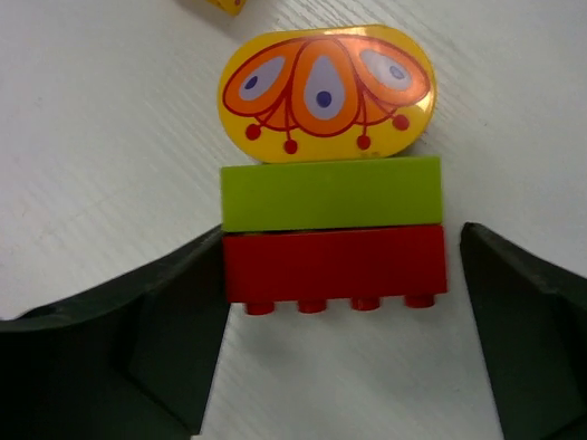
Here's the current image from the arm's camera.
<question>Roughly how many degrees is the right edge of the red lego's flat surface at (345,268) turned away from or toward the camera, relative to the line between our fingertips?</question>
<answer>3 deg toward</answer>
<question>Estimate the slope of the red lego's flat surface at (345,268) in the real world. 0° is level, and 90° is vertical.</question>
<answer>1 deg</answer>
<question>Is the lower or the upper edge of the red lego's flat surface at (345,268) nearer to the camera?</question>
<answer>upper</answer>
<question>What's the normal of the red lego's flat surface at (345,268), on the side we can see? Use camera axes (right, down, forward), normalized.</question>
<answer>[-0.19, 0.11, -0.98]</answer>
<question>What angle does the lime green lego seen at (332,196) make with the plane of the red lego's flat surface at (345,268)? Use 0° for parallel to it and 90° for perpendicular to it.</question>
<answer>0 deg</answer>
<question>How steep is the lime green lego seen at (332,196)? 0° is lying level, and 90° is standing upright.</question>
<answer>0 deg</answer>
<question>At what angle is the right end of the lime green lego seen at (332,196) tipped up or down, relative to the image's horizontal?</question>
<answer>2 deg up</answer>
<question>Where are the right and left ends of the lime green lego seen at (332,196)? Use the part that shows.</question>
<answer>(441,192) and (221,199)</answer>
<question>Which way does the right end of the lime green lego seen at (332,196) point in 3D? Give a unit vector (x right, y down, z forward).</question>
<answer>[0.98, -0.02, -0.20]</answer>
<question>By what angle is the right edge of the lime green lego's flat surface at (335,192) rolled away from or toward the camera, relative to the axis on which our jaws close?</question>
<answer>3 deg toward</answer>
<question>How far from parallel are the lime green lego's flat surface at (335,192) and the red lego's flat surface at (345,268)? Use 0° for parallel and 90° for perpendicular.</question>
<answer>2 deg</answer>
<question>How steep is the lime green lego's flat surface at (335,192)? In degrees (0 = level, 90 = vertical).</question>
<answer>1 deg</answer>
